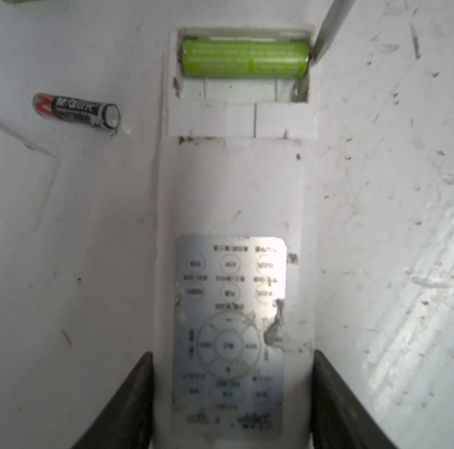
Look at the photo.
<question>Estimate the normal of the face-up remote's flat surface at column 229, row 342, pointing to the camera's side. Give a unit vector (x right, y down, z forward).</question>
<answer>x=-0.05, y=-0.01, z=-1.00</answer>
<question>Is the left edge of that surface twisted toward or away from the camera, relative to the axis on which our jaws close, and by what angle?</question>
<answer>3 degrees away</answer>
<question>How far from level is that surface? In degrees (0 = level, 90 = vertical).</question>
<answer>13 degrees</answer>
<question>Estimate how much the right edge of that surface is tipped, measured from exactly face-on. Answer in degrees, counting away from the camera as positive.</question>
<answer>-3</answer>
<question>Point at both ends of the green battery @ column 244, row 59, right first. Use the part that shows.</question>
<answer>column 308, row 61 and column 180, row 58</answer>
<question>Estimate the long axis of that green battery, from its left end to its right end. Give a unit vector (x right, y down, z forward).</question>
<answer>x=0.99, y=0.07, z=-0.11</answer>
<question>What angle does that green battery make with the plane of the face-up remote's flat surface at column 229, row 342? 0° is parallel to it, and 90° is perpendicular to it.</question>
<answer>3 degrees</answer>
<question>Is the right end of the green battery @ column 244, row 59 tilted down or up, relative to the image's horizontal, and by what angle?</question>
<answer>1 degree down</answer>
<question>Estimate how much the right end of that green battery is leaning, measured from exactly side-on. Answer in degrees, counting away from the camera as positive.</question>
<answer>-4</answer>
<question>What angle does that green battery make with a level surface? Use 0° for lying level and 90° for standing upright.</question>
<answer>10 degrees</answer>
